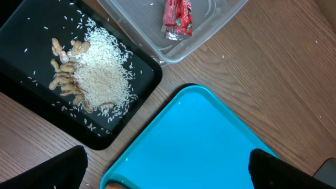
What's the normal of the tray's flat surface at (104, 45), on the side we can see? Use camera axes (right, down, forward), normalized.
(0.17, 0.11, -0.98)

